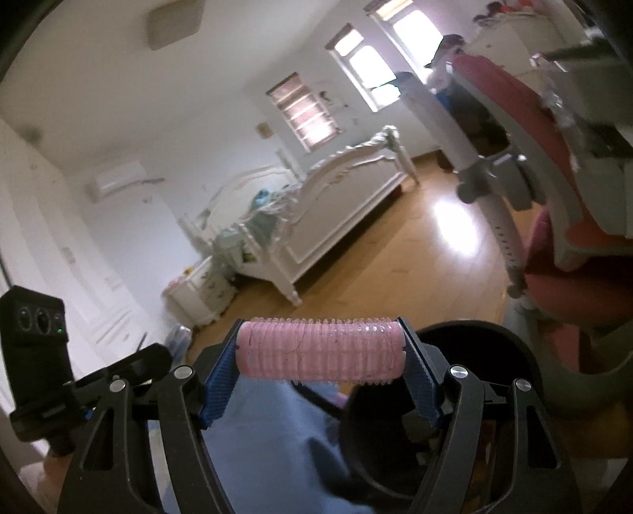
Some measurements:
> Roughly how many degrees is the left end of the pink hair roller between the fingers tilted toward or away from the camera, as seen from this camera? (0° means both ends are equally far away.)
5 degrees away
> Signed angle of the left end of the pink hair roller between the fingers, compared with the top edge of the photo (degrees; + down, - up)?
2
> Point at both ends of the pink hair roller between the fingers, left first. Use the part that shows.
236,352 and 405,346
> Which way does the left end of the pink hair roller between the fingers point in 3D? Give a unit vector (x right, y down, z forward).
x=-0.99, y=0.06, z=0.08
